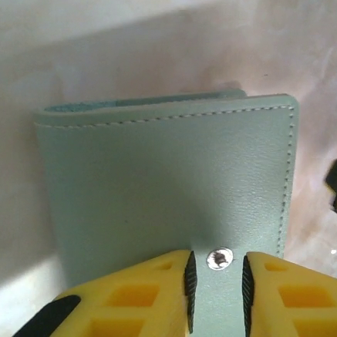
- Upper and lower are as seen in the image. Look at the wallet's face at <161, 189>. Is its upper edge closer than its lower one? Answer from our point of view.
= Yes.
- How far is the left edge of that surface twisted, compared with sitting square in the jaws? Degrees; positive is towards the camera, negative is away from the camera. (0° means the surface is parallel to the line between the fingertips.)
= 24
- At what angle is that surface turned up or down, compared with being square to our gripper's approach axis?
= Up by 3 degrees.
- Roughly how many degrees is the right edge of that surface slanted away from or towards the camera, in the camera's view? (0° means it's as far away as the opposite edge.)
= Away by 16 degrees.
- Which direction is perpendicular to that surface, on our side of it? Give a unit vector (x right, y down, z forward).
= x=0.27, y=0.40, z=-0.88
